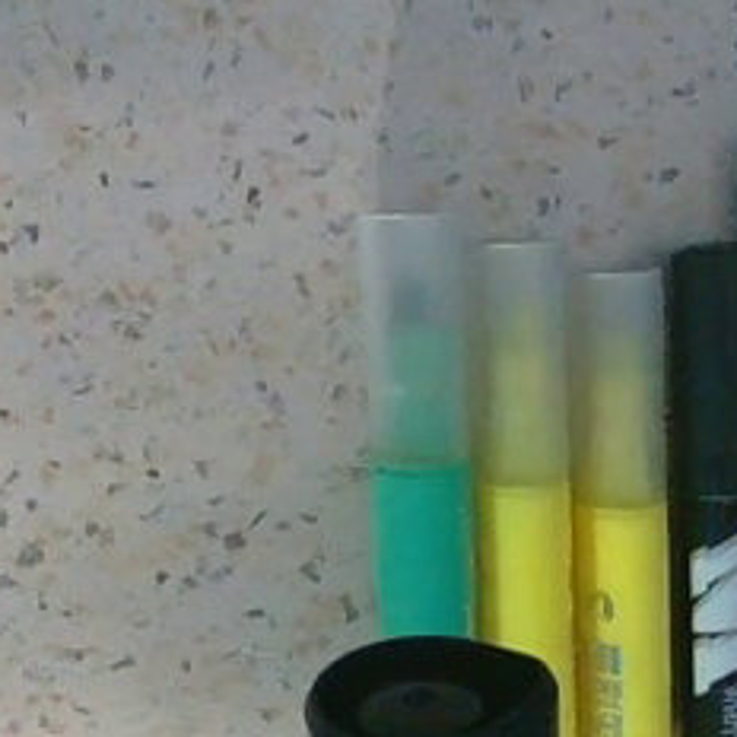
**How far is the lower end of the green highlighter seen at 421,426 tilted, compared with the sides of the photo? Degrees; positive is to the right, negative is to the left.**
3

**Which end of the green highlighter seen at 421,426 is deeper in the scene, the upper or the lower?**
lower

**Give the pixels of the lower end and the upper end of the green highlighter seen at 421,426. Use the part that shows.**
430,638 and 411,214

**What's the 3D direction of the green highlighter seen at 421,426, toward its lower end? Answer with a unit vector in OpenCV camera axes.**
[0.05, 0.99, 0.10]

